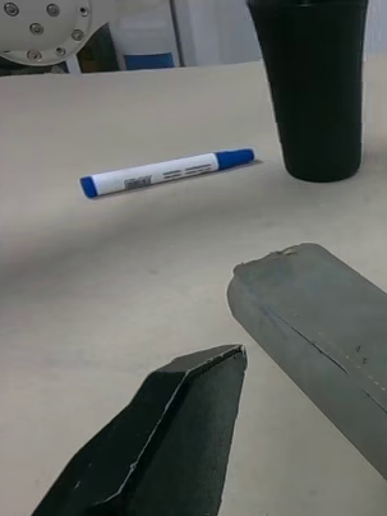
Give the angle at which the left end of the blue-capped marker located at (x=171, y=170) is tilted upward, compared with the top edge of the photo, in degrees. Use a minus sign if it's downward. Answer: -11
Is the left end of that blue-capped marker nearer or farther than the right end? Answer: Nearer
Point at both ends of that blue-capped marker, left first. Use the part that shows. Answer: (x=82, y=188) and (x=253, y=154)
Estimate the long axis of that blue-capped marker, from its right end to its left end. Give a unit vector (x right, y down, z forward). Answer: x=-0.93, y=0.28, z=-0.21
